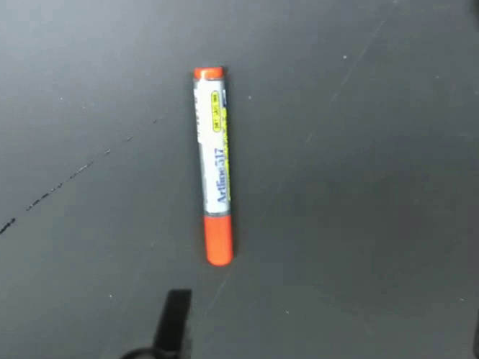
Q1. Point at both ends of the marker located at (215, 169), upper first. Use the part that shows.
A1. (208, 67) and (221, 265)

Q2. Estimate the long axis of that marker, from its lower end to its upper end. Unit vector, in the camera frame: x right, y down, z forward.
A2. [-0.04, -0.96, -0.28]

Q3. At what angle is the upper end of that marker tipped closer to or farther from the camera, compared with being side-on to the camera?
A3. 16° closer to the camera

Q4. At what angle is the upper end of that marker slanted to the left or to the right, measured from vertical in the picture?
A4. 4° to the left

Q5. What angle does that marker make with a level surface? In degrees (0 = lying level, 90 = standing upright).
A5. 1°

